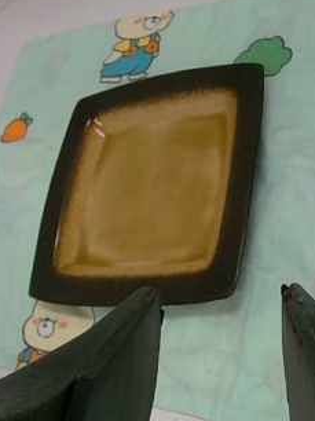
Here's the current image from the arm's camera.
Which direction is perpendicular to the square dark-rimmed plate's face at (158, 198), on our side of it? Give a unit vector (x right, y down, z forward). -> [-0.55, -0.39, -0.73]
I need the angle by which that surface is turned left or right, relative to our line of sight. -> 37° left
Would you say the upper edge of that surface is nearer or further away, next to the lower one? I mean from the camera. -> further away
